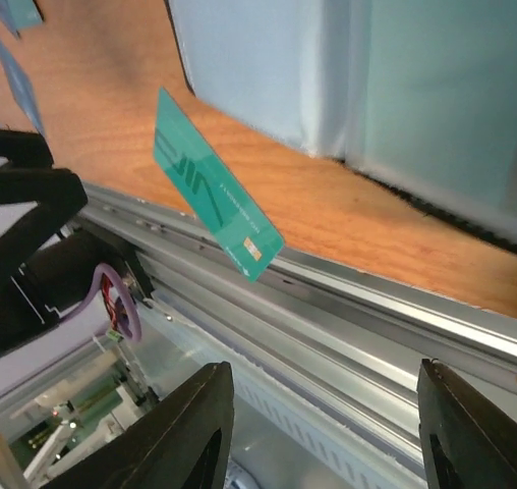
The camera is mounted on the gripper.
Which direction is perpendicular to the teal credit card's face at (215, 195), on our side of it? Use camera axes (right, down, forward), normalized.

x=-0.75, y=0.49, z=-0.44

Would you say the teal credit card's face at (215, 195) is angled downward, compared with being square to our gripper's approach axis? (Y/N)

Y

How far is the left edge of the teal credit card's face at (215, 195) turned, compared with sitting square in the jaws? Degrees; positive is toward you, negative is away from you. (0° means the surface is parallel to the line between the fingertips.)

-42

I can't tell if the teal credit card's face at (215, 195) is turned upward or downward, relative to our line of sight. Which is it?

Down

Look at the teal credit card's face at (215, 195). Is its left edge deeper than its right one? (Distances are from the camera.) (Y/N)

Y

